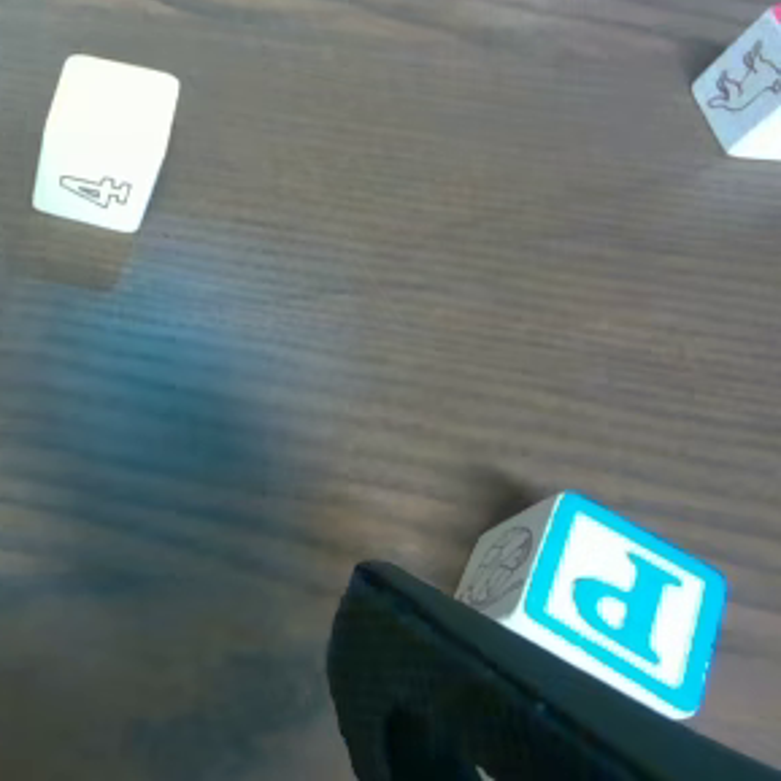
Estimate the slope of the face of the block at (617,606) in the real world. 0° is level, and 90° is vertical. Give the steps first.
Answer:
Normal (right, down, forward): (0.41, -0.44, -0.80)
Up: (0.42, -0.44, -0.79)
Result: 1 degree
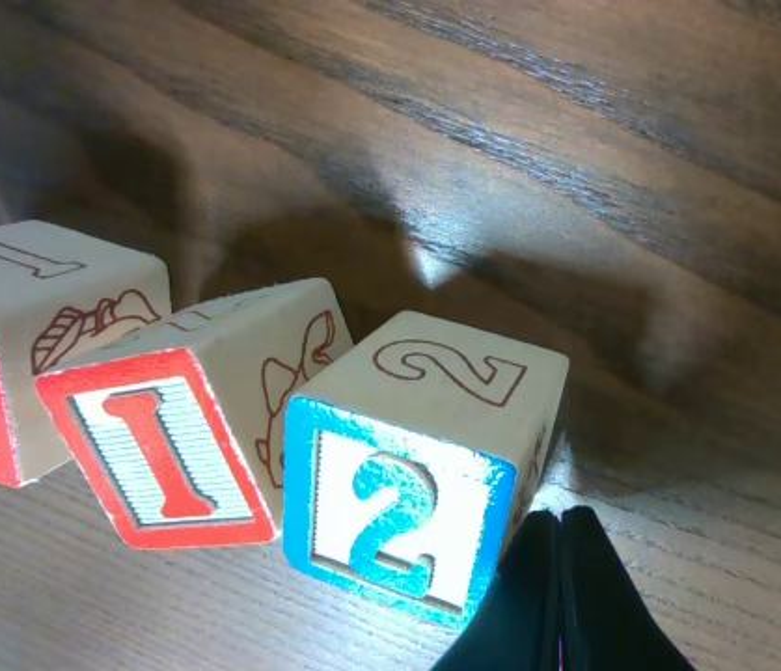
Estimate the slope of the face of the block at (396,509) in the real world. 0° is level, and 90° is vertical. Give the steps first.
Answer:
Normal (right, down, forward): (-0.45, 0.33, -0.83)
Up: (-0.45, 0.37, -0.81)
Result: 2 degrees
